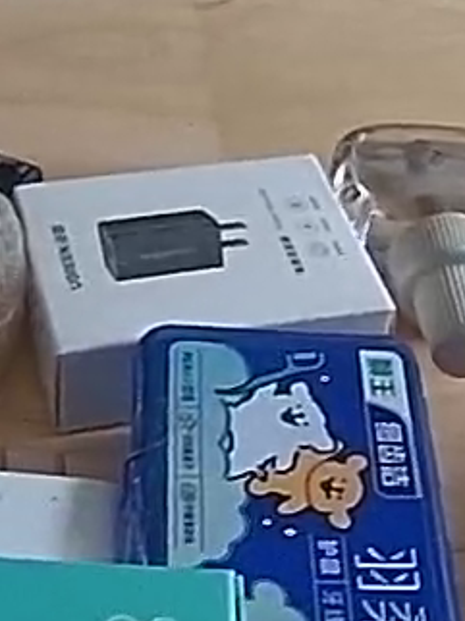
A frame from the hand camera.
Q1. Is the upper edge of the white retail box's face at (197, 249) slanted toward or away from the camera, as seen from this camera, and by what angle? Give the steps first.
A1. Normal (right, down, forward): [0.08, -0.72, -0.69]
Result: Away from the camera by 49°.

